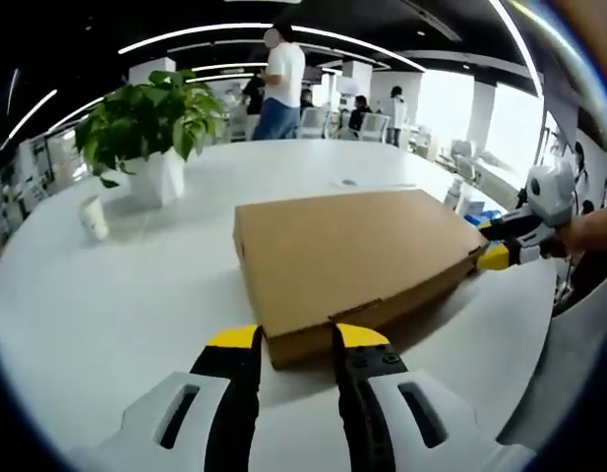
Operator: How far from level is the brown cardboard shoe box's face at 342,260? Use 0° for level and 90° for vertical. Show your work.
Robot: Normal (right, down, forward): x=0.08, y=-0.76, z=-0.65
Up: x=0.06, y=-0.79, z=-0.61
Result: 3°
